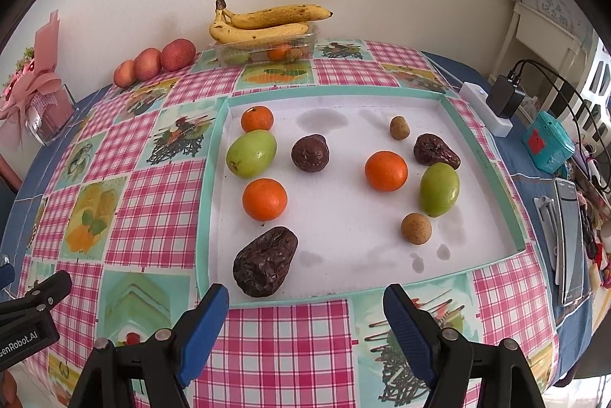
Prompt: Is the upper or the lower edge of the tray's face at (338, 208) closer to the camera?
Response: Lower

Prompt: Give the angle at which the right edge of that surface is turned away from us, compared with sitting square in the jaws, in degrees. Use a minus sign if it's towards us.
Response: -1

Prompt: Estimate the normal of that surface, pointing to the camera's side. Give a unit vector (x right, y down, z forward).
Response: [-0.01, -0.50, -0.86]

